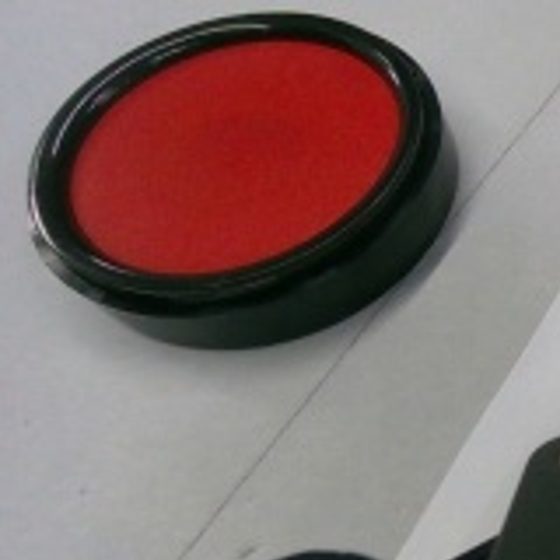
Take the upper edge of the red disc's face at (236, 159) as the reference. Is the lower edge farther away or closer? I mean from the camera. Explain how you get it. Normal (right, down, forward): [-0.44, -0.56, -0.70]
Result: closer
